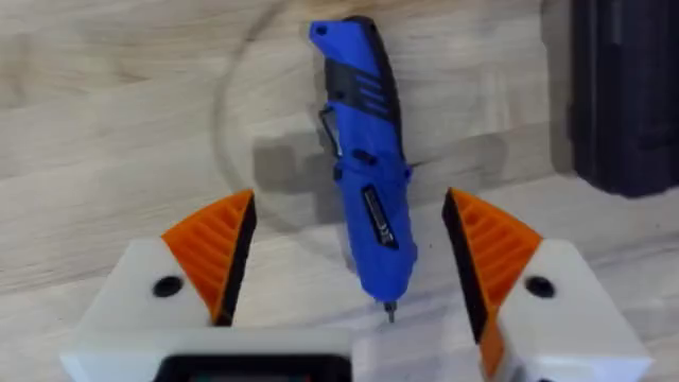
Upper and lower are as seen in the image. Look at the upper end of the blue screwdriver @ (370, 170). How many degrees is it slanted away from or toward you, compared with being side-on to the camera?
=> 12 degrees toward.
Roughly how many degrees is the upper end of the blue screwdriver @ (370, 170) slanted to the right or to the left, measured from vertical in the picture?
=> 9 degrees left.
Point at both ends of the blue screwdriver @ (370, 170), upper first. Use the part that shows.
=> (344, 15) and (395, 321)
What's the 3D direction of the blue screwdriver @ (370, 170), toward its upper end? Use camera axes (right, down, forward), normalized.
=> [-0.18, -0.96, -0.21]
